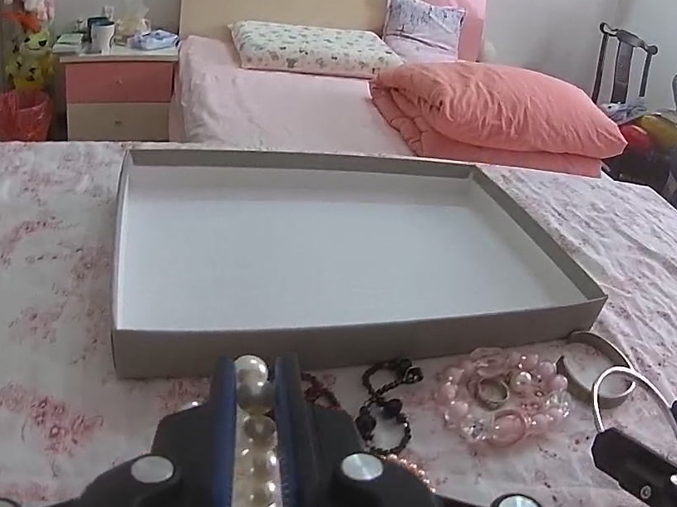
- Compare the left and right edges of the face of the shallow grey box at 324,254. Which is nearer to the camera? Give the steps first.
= Normal (right, down, forward): (0.21, -0.80, -0.56)
Result: The left edge
